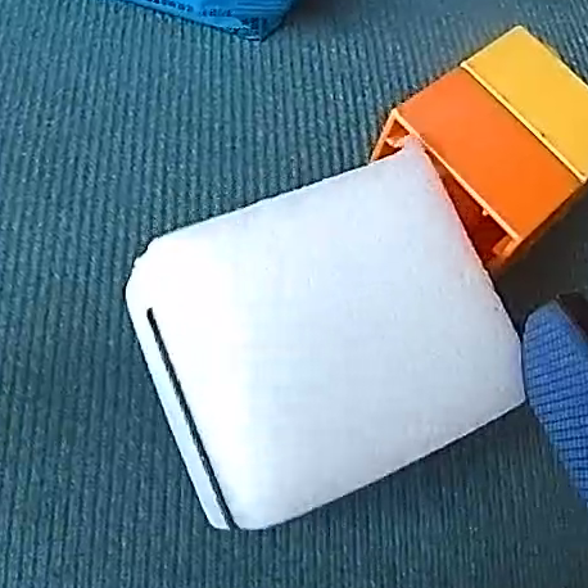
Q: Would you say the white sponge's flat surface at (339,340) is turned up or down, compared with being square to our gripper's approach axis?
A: Up
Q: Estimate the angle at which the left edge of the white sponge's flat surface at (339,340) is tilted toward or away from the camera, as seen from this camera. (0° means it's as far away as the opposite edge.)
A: 20 degrees toward
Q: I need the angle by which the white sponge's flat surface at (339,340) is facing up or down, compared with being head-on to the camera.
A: 6 degrees up
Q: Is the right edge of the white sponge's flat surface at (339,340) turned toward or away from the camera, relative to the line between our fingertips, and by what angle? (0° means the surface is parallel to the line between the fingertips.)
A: 9 degrees away
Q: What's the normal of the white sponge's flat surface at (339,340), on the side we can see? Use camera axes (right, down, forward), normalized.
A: (0.28, -0.15, -0.95)
